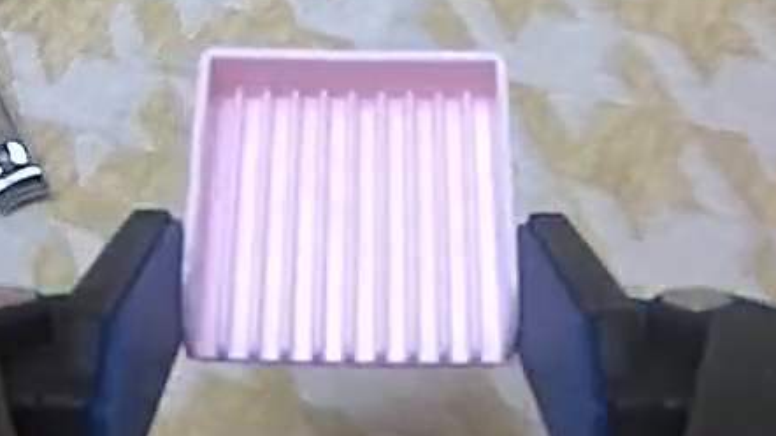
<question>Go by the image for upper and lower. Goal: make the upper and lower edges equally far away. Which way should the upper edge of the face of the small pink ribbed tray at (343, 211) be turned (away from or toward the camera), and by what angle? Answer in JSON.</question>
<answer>{"turn": "toward", "degrees": 24}</answer>
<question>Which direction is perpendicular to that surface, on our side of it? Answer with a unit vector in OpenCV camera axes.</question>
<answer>(0.01, -0.41, -0.91)</answer>
